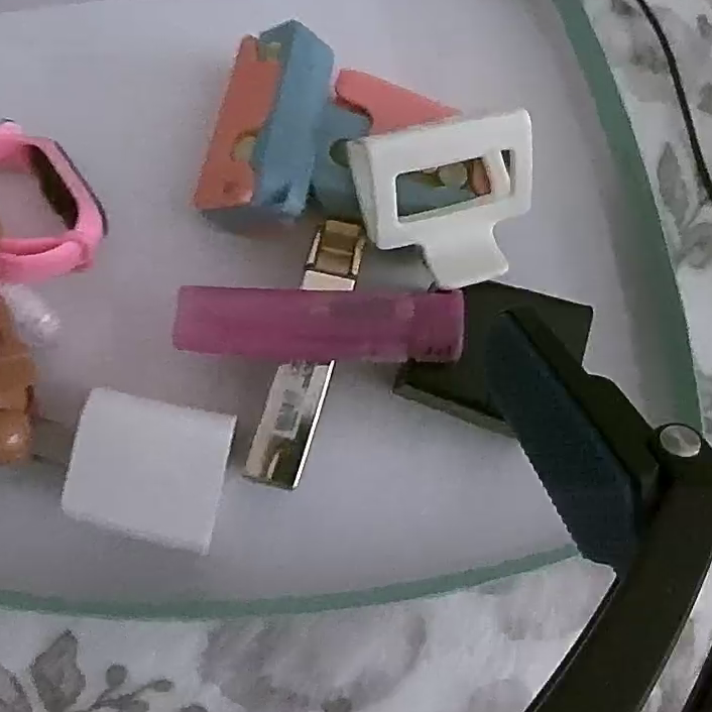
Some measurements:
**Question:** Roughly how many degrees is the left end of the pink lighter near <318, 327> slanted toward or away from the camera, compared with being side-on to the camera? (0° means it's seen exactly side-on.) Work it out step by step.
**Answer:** Ends: left <173, 319>; right <463, 328>
Axis, right to left (right, down, forward): [-1.00, -0.04, 0.02]
Result: away by 5°

